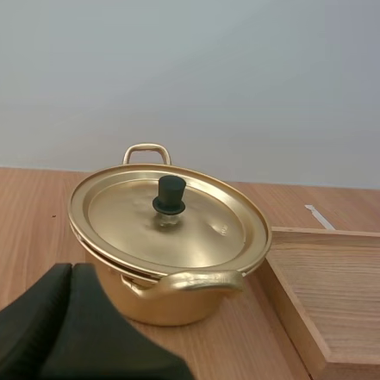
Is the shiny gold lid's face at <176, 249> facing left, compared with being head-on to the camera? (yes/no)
no

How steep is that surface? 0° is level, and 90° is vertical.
1°

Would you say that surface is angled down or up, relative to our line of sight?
up

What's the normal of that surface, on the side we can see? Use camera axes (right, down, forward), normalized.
x=0.20, y=-0.87, z=-0.46

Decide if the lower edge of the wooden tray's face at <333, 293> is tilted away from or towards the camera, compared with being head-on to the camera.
towards

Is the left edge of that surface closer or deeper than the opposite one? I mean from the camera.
closer

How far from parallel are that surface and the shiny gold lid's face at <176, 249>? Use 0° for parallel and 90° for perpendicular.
1°

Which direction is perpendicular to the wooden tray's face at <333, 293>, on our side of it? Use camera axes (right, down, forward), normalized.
x=0.18, y=-0.86, z=-0.47

